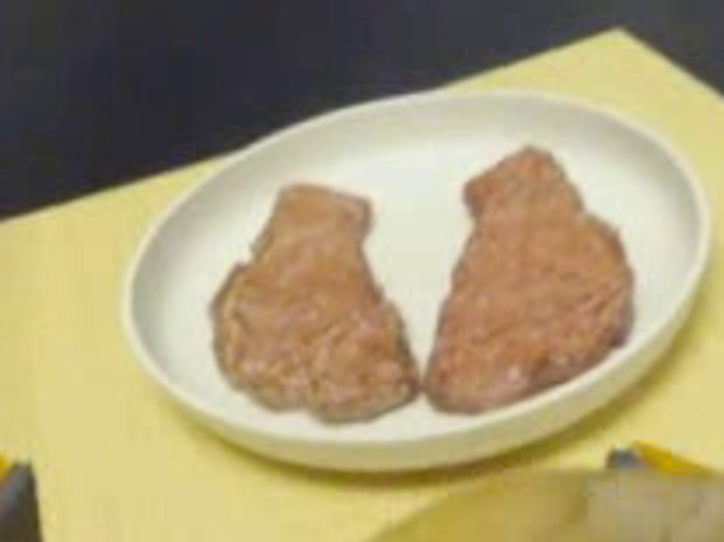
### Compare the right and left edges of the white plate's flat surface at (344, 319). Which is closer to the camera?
Right.

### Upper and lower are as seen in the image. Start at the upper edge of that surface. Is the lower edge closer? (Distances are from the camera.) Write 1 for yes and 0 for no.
1

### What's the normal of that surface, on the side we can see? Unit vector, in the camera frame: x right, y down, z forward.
x=-0.27, y=-0.75, z=-0.61

